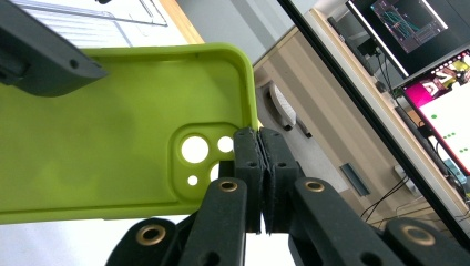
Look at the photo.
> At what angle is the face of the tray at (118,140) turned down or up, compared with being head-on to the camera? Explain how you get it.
Normal (right, down, forward): (0.06, -0.10, -0.99)
Result: Up by 4 degrees
